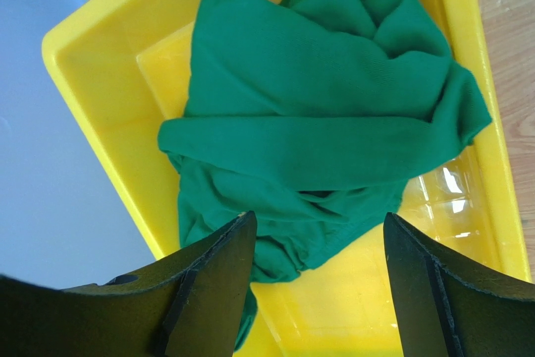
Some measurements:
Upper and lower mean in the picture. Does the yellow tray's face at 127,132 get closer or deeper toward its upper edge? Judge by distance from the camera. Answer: Deeper
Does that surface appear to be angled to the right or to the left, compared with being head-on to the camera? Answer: Right
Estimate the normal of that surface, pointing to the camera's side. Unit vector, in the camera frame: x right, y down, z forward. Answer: x=0.77, y=-0.18, z=-0.61
